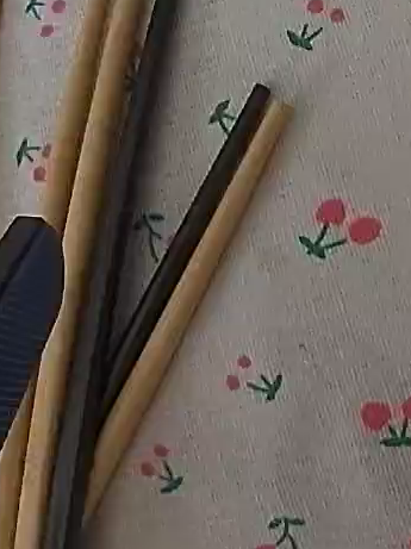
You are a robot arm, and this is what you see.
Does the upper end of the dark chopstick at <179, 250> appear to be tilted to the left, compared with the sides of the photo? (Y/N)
N
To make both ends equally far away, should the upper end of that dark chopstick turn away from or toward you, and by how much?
Turn it 7 degrees away from me.
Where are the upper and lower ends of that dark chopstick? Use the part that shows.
<266, 85> and <93, 414>
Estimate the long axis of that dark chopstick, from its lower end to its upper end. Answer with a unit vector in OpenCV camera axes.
[0.46, -0.88, -0.12]
